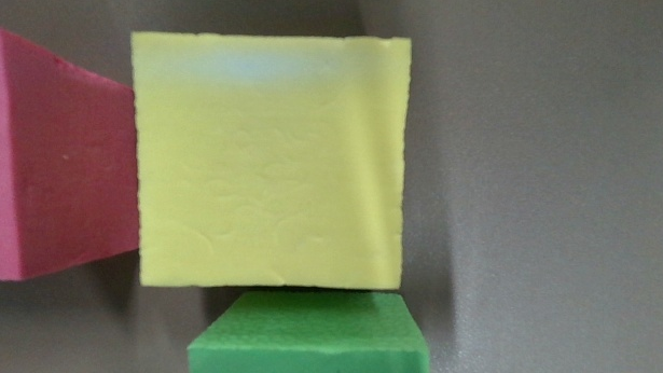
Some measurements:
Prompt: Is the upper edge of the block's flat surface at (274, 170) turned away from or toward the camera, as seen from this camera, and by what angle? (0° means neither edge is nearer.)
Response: Away by 3 degrees

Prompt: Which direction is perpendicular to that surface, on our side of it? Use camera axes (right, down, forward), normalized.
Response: (-0.01, -0.02, -1.00)

